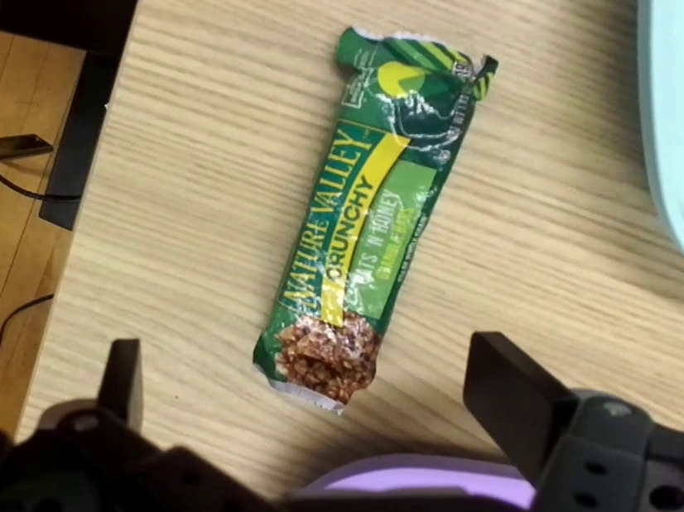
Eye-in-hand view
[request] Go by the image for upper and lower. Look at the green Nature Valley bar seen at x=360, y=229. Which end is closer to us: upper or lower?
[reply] upper
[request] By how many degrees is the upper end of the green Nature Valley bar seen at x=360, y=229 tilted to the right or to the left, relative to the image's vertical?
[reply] right by 22°
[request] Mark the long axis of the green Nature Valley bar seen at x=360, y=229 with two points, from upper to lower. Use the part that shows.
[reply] x=435, y=40 and x=294, y=397
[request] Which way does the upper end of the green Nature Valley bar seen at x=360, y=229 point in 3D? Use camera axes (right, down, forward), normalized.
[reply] [0.34, -0.91, -0.22]
